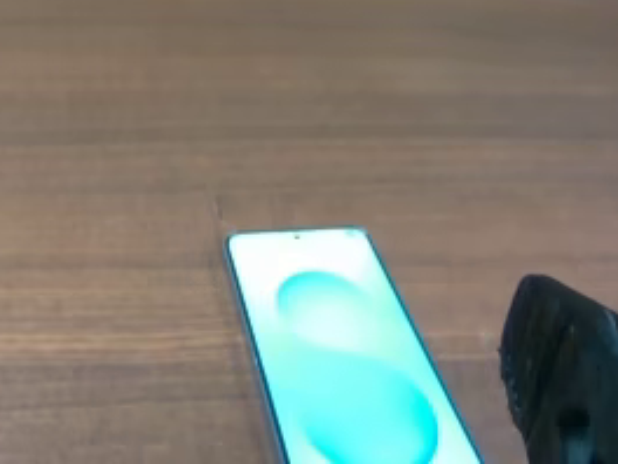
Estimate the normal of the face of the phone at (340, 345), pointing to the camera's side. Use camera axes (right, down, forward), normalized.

[0.16, -0.72, -0.68]

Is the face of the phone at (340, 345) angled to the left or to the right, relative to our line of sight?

right

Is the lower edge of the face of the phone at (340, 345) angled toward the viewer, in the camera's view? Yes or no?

yes

